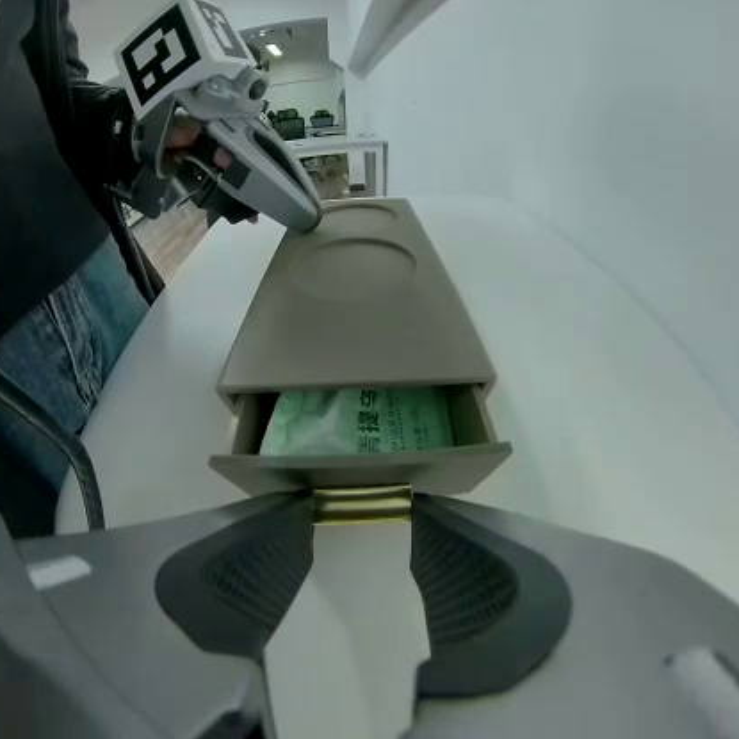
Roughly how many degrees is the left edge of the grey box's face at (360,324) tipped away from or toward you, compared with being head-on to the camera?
Away from me by 4 degrees.
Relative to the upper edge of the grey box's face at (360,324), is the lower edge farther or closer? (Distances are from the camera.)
Closer.
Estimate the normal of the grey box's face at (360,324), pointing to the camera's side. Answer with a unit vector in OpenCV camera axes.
x=-0.03, y=-0.63, z=-0.77
